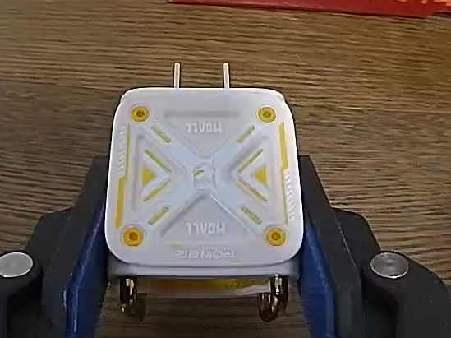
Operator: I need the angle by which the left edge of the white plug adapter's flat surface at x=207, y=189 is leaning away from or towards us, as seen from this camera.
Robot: 3° towards
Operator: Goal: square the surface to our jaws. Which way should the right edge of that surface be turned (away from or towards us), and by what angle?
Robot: turn it 1° towards us
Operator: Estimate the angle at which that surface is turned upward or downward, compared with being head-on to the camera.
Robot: 19° up
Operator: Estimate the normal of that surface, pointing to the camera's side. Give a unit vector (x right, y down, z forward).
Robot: x=0.07, y=-0.36, z=-0.93
